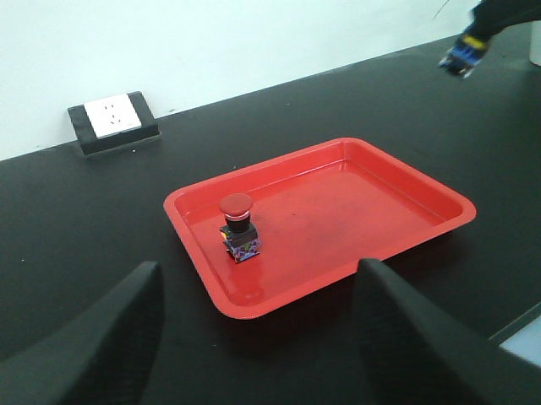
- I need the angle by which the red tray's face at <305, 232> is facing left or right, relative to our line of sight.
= Left by 3 degrees
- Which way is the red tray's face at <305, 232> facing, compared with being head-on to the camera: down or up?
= Up
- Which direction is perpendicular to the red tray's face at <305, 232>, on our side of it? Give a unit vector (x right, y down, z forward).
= x=-0.08, y=-0.82, z=-0.56
